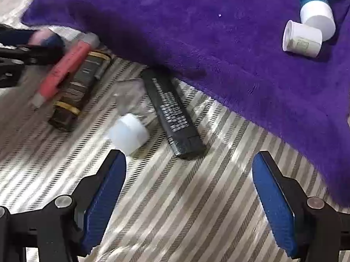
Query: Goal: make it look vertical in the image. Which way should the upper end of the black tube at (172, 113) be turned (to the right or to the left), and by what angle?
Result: turn it 26° to the right
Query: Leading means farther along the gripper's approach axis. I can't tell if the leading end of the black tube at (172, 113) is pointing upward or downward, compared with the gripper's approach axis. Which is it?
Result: upward
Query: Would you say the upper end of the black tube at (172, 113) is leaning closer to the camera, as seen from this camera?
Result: no
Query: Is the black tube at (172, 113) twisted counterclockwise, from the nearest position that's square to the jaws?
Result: yes
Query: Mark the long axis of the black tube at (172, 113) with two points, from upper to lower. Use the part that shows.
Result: (149, 66) and (195, 160)
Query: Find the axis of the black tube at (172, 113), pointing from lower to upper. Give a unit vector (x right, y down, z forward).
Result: x=-0.40, y=-0.83, z=0.39
